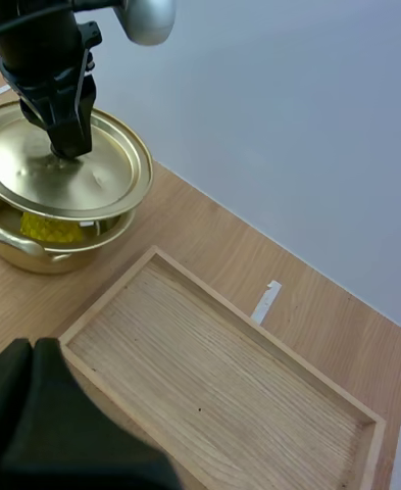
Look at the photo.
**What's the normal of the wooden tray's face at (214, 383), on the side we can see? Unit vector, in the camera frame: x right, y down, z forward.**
[0.41, -0.59, -0.69]

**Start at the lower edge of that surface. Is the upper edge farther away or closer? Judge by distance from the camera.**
farther away

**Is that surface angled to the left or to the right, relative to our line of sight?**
right

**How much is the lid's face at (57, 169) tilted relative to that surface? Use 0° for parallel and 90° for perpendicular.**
6°

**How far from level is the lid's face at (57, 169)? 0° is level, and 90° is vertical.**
7°

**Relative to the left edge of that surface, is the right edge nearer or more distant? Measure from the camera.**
more distant

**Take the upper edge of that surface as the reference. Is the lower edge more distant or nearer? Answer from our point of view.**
nearer

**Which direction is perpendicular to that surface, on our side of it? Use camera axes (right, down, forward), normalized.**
[0.50, -0.55, -0.67]

